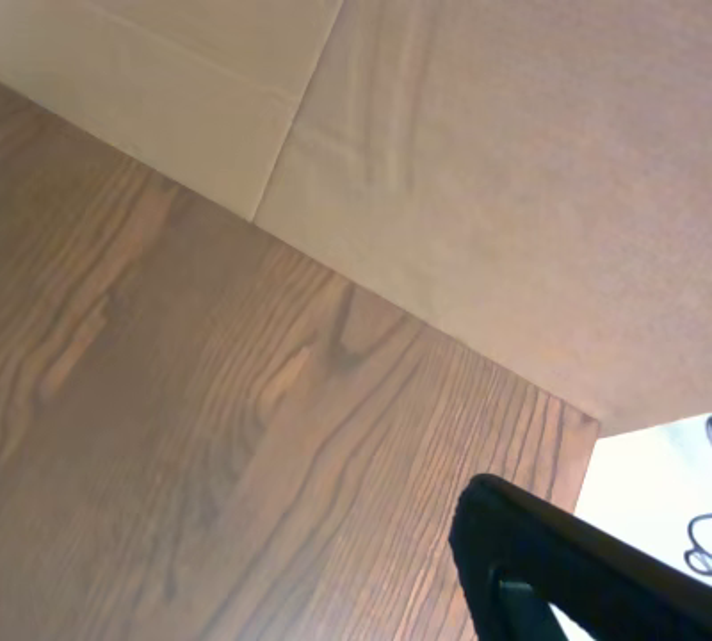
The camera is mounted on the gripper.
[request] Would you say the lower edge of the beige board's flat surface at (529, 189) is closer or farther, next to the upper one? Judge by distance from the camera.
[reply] Farther.
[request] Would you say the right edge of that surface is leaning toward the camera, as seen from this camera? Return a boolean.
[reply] True
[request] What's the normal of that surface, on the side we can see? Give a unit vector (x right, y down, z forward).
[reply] (-0.38, 0.77, -0.51)
